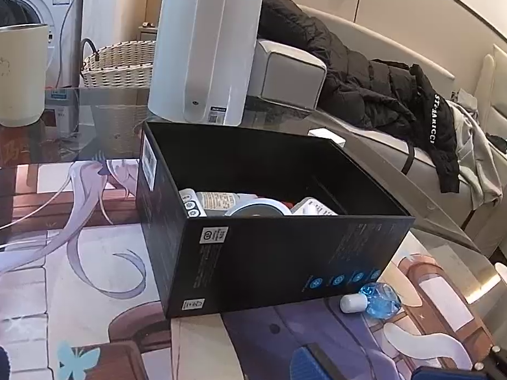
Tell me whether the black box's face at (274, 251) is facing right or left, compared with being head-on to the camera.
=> right
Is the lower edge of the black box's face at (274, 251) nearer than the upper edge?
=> no
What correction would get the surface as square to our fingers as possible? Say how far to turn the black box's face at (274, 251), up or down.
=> turn it up by 27 deg
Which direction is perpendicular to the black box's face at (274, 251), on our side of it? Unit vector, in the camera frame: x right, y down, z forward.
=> x=0.41, y=0.54, z=-0.74
